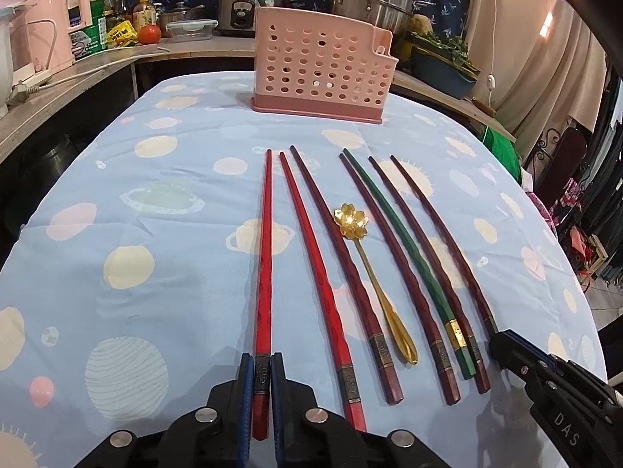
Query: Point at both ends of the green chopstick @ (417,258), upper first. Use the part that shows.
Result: (343,149) and (471,377)
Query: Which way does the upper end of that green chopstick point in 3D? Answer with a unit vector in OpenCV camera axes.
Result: x=-0.29, y=-0.72, z=0.64
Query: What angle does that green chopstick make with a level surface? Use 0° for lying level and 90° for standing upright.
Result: 0°
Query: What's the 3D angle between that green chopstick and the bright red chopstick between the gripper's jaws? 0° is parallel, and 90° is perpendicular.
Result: 13°
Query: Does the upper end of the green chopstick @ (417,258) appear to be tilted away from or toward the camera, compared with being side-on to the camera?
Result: away
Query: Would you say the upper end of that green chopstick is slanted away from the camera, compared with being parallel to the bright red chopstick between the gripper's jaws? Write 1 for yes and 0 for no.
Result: 0
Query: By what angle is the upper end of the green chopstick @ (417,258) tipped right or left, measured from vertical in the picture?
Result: left by 29°
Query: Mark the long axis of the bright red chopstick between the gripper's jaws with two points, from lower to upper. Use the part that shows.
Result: (260,440) and (268,149)
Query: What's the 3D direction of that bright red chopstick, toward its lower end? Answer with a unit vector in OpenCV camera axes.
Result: x=0.09, y=0.68, z=-0.73
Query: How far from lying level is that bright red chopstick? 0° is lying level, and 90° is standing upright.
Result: 3°
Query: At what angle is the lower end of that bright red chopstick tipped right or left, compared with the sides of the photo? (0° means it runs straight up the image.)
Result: left by 2°
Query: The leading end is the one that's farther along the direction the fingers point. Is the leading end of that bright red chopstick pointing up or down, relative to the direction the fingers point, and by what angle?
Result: up by 39°
